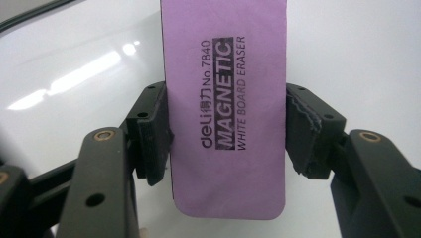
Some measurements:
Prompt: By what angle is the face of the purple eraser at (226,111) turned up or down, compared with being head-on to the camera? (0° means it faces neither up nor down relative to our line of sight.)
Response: down by 8°

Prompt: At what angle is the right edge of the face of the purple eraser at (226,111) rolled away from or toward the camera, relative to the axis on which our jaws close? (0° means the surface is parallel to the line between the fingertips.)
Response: toward by 5°

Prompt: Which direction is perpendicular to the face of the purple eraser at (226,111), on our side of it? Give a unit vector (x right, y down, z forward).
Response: (-0.09, 0.18, -0.98)

